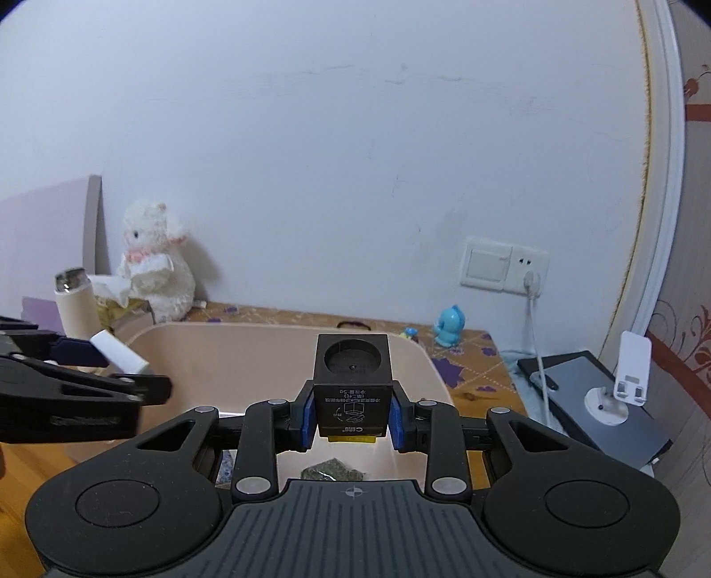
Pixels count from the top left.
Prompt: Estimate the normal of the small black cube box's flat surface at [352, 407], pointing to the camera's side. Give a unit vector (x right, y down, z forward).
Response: [-0.02, 0.34, -0.94]

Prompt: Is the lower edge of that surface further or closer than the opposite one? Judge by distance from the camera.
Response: Further.

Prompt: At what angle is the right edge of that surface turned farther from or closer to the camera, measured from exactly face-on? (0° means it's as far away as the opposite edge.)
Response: 2° closer.

